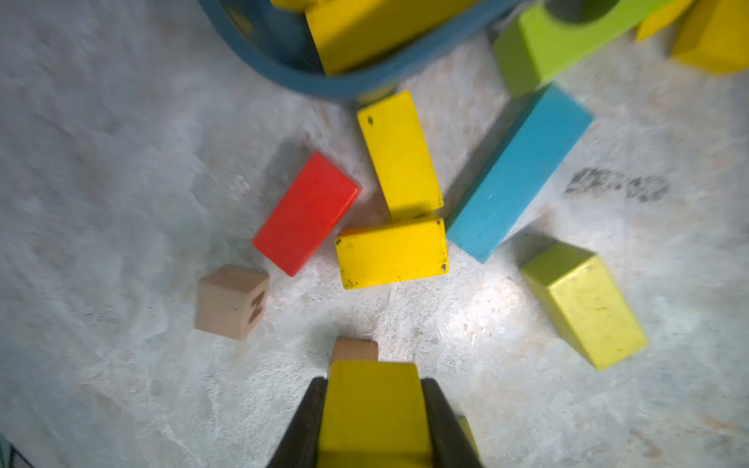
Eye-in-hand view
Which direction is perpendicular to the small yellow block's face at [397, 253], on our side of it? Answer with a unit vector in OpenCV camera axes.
x=-0.03, y=0.22, z=-0.98
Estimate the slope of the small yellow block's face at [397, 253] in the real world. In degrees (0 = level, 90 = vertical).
1°.
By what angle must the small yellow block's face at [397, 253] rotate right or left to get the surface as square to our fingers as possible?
Turn it 3° right.
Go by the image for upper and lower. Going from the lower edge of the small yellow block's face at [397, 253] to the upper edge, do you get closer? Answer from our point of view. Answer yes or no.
Yes.
